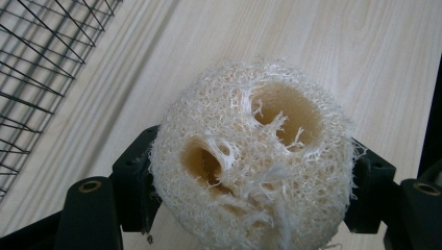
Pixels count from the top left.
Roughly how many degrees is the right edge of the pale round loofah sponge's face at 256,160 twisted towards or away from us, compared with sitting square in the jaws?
1° towards us
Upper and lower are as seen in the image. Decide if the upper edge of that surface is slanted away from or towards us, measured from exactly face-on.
away from us
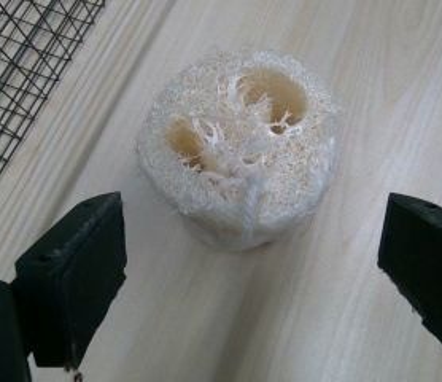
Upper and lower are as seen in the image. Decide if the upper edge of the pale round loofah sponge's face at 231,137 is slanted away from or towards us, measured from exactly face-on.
away from us
